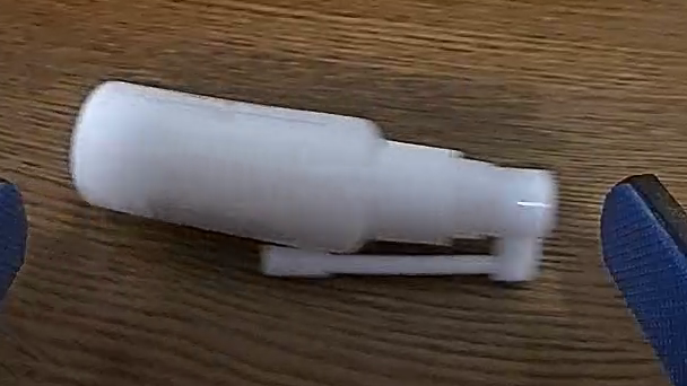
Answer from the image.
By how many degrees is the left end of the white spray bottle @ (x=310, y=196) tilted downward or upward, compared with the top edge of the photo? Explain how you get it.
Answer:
Ends: left (x=71, y=134); right (x=552, y=239)
Result: Upward by 12°
